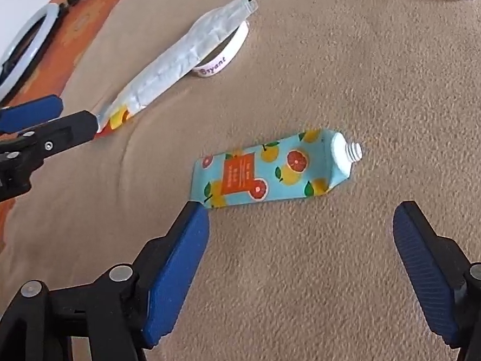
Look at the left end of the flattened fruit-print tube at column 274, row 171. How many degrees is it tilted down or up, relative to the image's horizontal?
down by 12 degrees

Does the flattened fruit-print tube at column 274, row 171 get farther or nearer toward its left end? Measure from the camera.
farther

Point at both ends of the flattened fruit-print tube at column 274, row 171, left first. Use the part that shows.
column 186, row 189 and column 361, row 151

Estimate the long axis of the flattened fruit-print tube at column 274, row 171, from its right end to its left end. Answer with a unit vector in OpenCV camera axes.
[-0.86, 0.18, 0.47]

